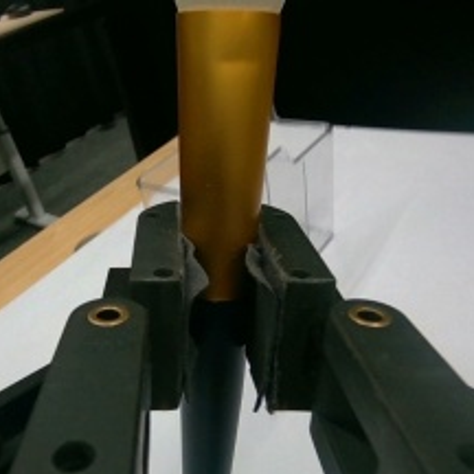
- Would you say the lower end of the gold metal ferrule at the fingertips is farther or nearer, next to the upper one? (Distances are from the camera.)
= Farther
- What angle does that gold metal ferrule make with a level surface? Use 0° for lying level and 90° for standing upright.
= 75 degrees
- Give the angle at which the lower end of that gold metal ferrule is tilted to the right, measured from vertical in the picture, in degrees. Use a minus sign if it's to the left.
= -3
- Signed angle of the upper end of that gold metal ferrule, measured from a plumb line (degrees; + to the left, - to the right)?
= -13
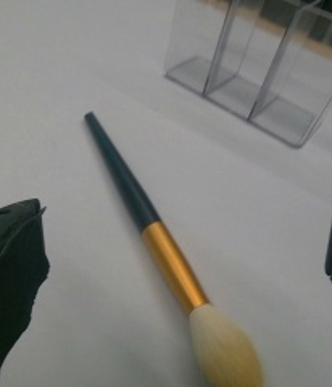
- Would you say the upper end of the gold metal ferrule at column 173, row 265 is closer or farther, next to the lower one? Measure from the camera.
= Farther
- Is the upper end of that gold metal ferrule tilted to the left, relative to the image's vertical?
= Yep
